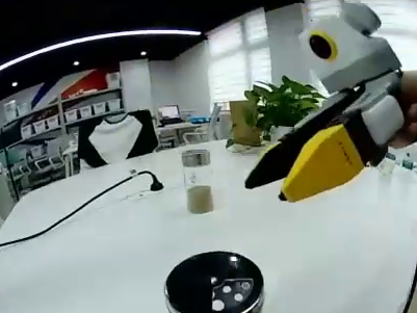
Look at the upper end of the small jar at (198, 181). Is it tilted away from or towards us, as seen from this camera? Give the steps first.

Ends: upper (196, 148); lower (200, 213)
Axis, lower to upper (right, down, forward): x=-0.04, y=-0.97, z=-0.22
Result: Towards

